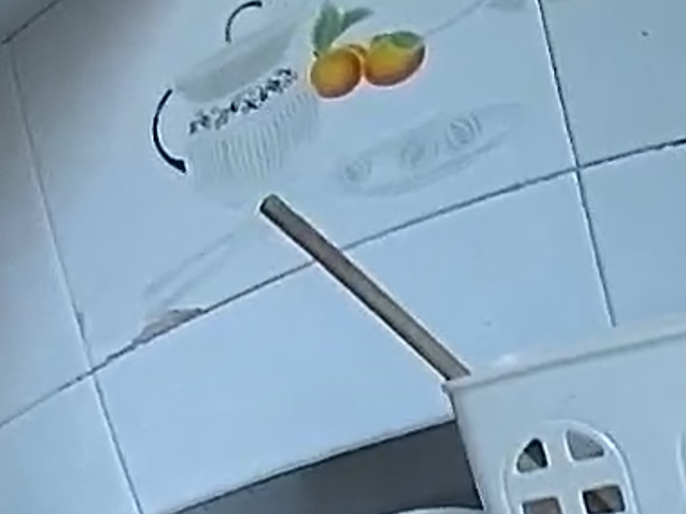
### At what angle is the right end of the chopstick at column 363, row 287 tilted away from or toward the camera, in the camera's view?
Toward by 1°

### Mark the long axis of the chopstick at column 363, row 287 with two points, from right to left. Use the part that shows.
column 461, row 378 and column 264, row 199

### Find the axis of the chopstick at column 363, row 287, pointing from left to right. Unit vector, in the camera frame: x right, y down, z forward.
[0.72, 0.69, -0.06]

